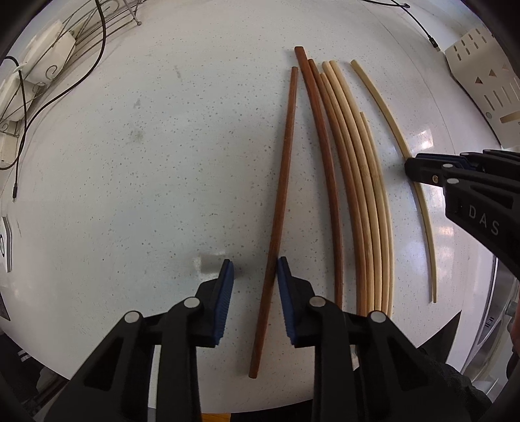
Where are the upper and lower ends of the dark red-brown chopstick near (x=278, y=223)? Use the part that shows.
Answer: (x=294, y=66) and (x=251, y=378)
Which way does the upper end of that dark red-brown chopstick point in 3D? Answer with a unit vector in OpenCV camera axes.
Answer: [0.13, -0.99, 0.00]
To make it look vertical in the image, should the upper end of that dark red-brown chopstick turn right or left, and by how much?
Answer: turn it 8° left
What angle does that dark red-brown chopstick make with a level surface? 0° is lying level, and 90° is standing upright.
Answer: 0°
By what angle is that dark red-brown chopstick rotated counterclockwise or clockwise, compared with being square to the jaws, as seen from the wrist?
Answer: 7° clockwise
